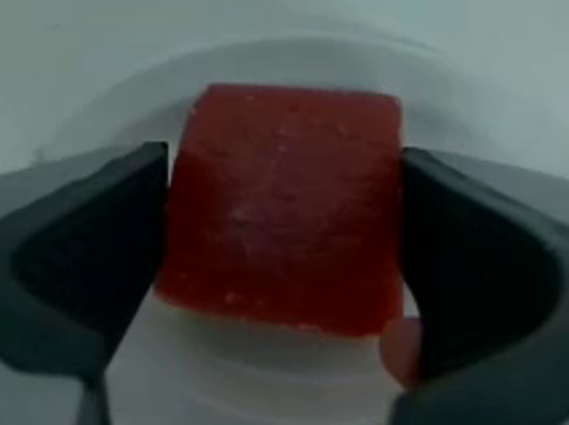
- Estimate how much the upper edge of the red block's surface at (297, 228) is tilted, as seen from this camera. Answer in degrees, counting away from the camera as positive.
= -14
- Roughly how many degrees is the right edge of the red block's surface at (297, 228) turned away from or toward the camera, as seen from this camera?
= 0 degrees.
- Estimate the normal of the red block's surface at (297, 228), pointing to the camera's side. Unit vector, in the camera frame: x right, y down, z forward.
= x=-0.03, y=0.20, z=-0.98
